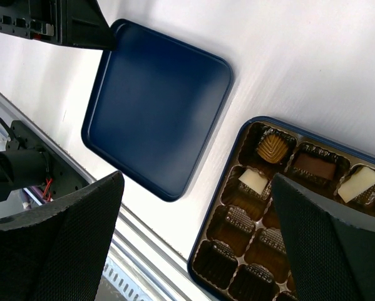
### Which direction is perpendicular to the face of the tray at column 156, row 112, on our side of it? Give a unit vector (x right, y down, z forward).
[-0.47, 0.12, -0.87]

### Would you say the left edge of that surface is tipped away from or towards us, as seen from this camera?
Away

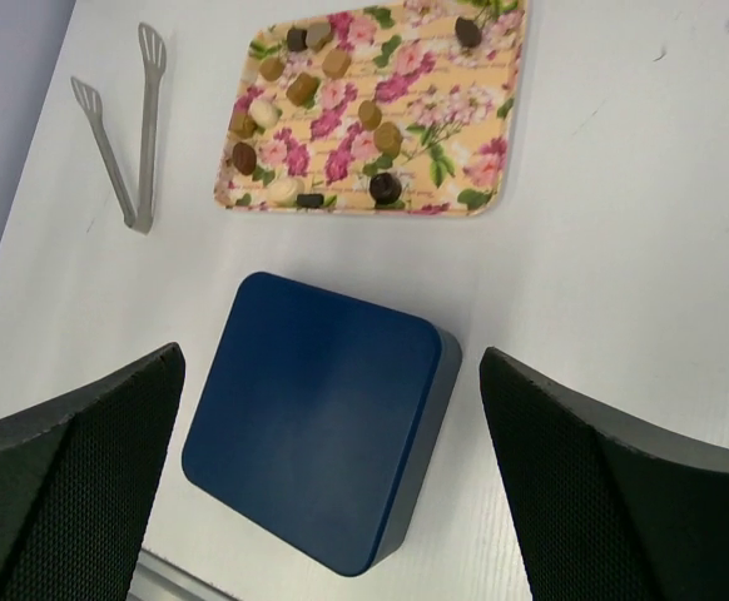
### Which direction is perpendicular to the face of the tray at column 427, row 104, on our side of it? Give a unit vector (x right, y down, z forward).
[-0.39, -0.20, -0.90]

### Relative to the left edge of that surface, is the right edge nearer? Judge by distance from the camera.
Yes

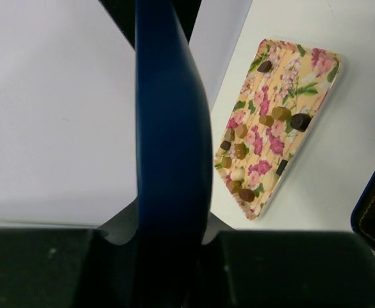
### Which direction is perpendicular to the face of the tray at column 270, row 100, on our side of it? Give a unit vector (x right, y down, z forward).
[-0.91, -0.14, -0.38]

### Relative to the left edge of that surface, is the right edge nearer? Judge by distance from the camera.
Yes

